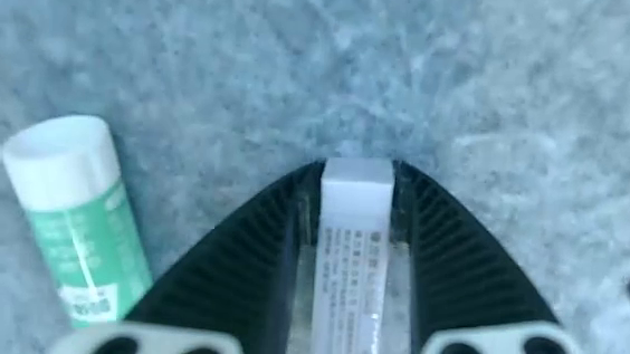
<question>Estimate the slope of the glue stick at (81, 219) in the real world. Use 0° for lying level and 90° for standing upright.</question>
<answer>1 degree</answer>
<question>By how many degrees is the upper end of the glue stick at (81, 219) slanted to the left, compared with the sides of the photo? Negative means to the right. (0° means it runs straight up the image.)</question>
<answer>20</answer>
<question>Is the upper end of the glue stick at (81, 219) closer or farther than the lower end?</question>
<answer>closer</answer>
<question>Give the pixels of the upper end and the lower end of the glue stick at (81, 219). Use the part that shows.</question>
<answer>(45, 120) and (118, 319)</answer>
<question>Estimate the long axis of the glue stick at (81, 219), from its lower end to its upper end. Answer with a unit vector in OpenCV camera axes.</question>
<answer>x=-0.11, y=-0.83, z=-0.55</answer>
